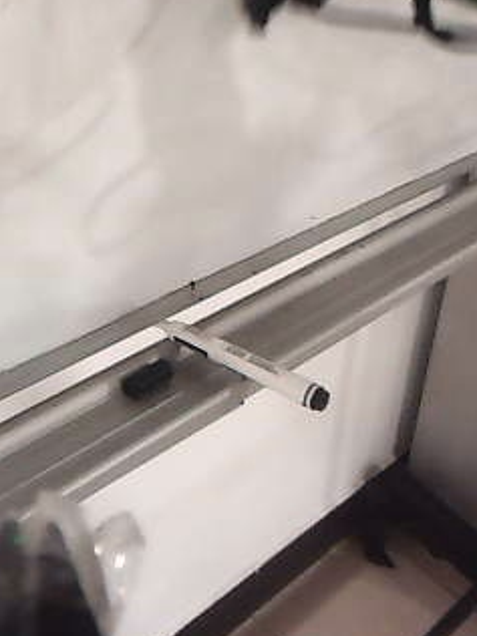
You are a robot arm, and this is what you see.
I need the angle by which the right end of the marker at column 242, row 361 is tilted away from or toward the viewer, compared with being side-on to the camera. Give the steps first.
Ends: right column 327, row 403; left column 161, row 321
Axis, left to right (right, down, forward): x=0.79, y=0.36, z=-0.49
Result: Toward the viewer by 29 degrees
